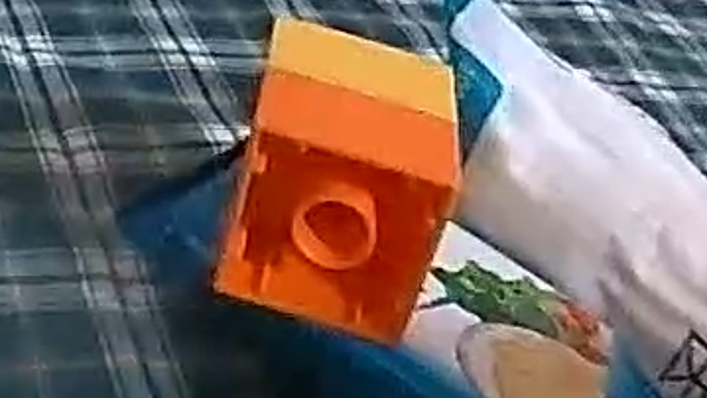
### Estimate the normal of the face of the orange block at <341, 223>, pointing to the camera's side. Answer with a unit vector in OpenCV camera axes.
(-0.04, 0.52, -0.85)

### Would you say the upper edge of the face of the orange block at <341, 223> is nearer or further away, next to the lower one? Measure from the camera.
nearer

